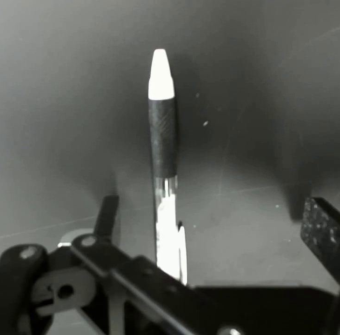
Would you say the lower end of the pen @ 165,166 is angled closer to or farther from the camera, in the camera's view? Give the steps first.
Ends: lower 170,284; upper 160,49
Axis, upper to lower (right, down, forward): [0.04, 0.93, 0.37]
Result: Farther.
